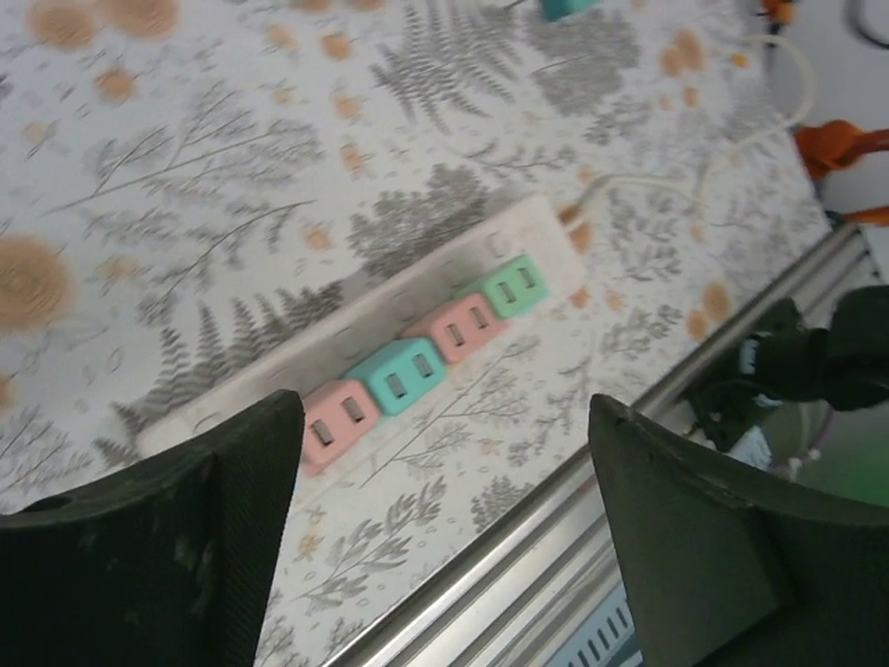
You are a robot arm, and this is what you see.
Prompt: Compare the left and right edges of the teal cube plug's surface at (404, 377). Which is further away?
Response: Right

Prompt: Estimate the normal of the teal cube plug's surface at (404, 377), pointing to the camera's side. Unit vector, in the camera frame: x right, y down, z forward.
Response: (0.51, -0.09, -0.86)

